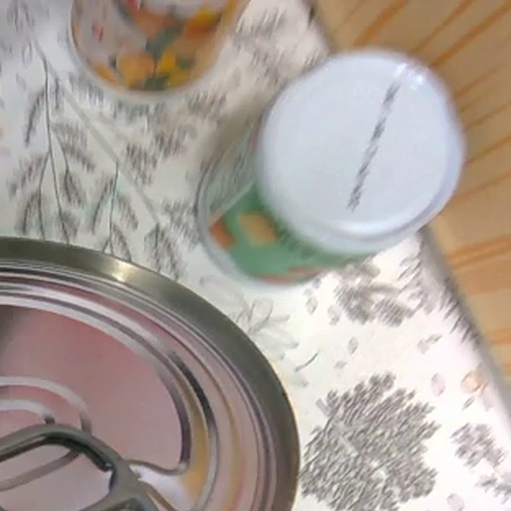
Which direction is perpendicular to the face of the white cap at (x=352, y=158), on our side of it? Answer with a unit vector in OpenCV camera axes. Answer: x=0.31, y=-0.20, z=-0.93
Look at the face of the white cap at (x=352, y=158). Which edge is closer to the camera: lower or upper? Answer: the lower edge
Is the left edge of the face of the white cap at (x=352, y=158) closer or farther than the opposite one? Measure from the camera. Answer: closer
